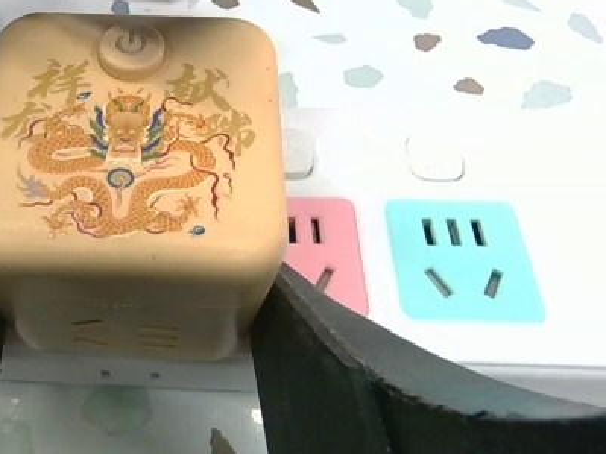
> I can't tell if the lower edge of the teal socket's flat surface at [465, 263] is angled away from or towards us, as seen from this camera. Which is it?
Towards.
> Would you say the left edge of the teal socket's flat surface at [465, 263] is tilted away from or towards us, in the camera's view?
Towards.
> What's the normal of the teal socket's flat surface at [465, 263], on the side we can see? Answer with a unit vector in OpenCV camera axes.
[0.21, -0.42, -0.88]
